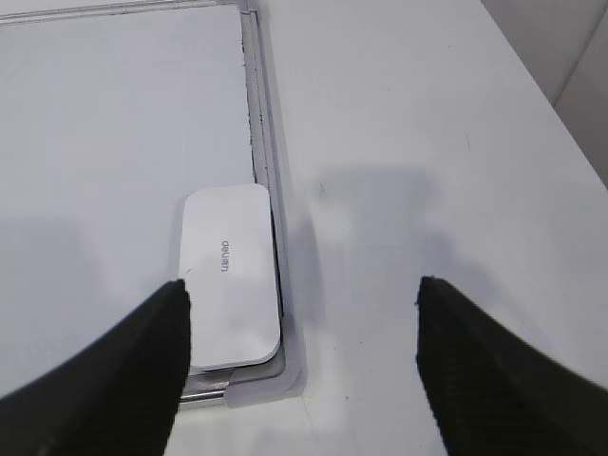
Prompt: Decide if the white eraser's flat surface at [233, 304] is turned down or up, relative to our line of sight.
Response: Up

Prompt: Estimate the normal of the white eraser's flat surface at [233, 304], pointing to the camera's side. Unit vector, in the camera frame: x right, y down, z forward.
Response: [0.01, -0.51, -0.86]

